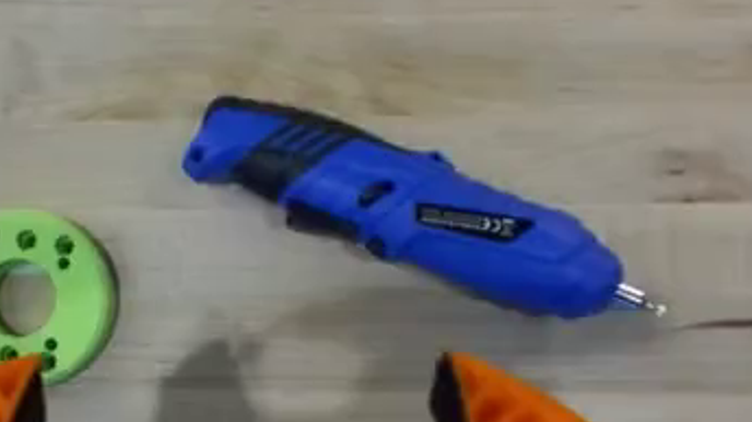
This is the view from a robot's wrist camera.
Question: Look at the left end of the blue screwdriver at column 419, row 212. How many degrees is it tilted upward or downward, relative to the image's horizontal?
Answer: 23° up

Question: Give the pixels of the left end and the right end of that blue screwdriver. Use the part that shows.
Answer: column 198, row 121 and column 663, row 313

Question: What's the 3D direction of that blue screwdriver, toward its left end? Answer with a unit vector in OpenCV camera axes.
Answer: [-0.92, -0.40, 0.01]

